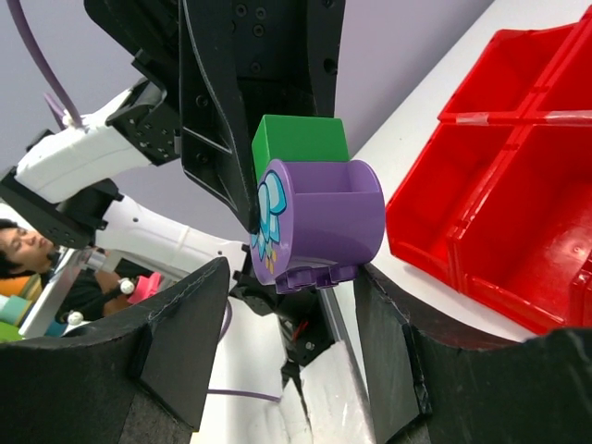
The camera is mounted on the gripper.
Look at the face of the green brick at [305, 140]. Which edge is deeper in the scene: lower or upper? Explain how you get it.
Normal (right, down, forward): [0.30, -0.22, -0.93]
Result: upper

